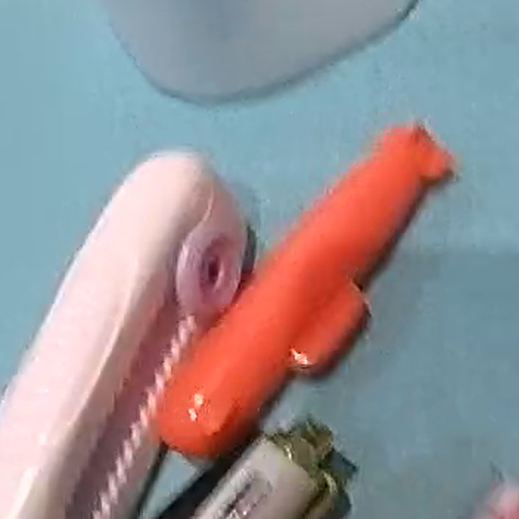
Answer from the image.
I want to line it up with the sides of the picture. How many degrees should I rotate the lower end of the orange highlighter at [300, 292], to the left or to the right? turn it to the right by 38°
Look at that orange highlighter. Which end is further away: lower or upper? the upper end
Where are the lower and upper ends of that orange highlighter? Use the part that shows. [176, 458] and [429, 131]
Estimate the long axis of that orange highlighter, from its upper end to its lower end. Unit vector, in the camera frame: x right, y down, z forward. x=-0.60, y=0.73, z=-0.34
